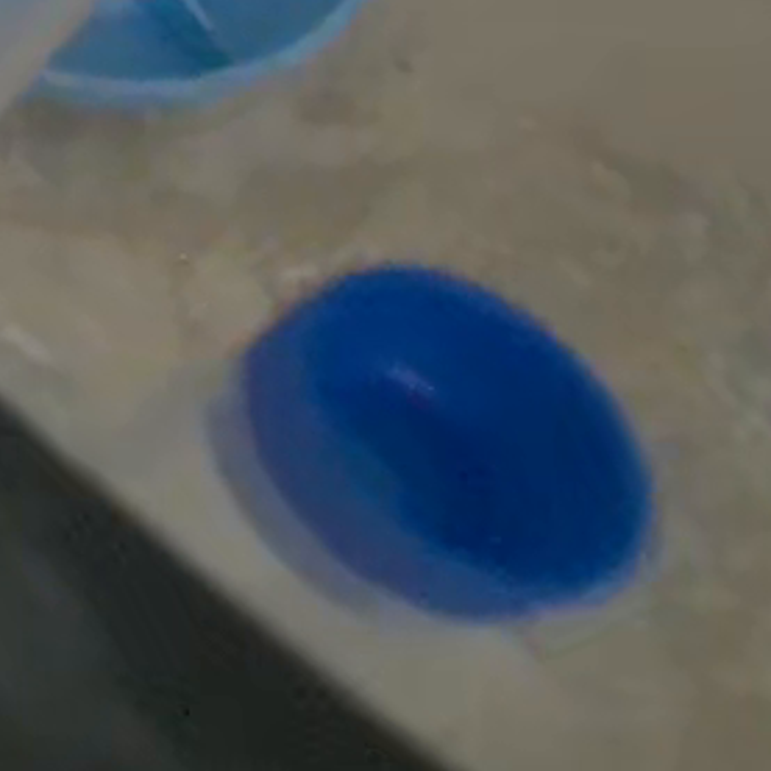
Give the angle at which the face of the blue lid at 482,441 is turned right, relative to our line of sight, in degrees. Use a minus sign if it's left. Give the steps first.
Normal (right, down, forward): x=0.10, y=-0.06, z=-0.99
Result: 7

